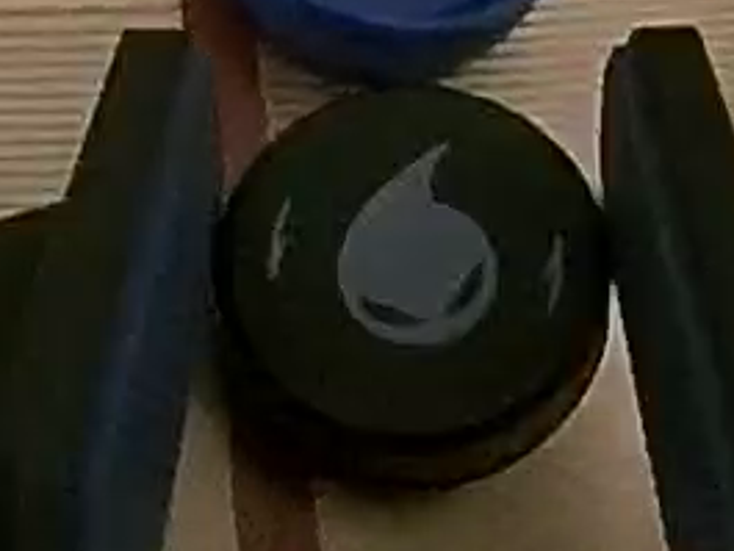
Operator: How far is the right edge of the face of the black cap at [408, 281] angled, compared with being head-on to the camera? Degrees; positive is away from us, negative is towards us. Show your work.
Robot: Normal (right, down, forward): [-0.06, -0.23, -0.97]
Result: -2
